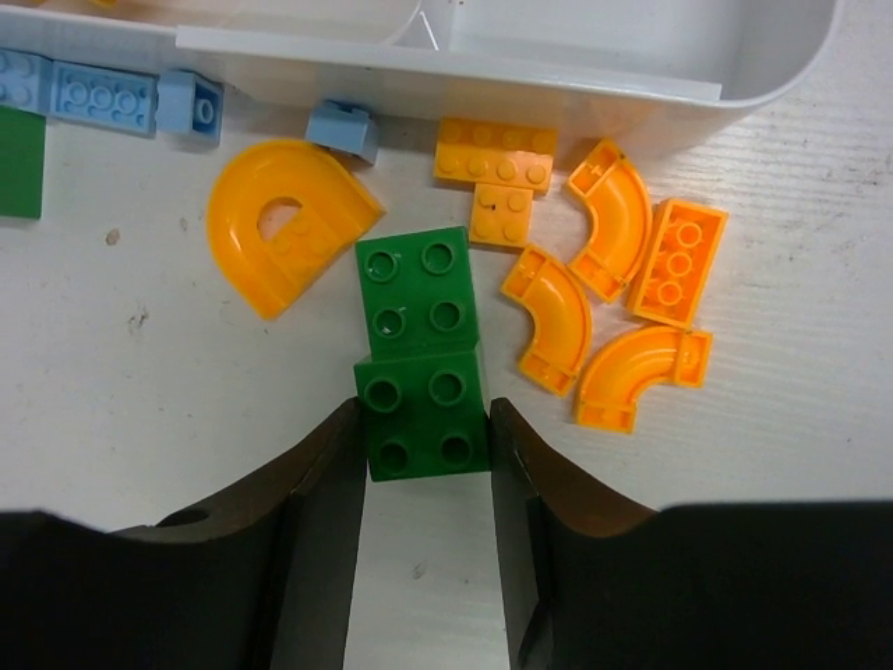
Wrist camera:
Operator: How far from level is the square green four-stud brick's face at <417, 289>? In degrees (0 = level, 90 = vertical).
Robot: 4 deg
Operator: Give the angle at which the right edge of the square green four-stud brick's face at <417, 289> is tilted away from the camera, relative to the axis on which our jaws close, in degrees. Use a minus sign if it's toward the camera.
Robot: -3
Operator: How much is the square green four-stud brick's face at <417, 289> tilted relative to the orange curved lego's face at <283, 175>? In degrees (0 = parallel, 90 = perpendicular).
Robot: 6 deg
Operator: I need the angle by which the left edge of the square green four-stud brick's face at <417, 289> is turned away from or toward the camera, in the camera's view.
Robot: away from the camera by 6 deg
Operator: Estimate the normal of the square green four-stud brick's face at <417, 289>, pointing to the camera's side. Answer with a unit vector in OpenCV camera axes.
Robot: [-0.06, 0.09, -0.99]
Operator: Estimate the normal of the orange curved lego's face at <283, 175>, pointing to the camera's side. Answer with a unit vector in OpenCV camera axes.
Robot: [-0.14, 0.16, -0.98]
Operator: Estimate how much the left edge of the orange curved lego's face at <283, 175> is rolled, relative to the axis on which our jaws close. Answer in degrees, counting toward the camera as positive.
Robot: -8
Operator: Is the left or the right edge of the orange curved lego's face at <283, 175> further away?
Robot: the left edge
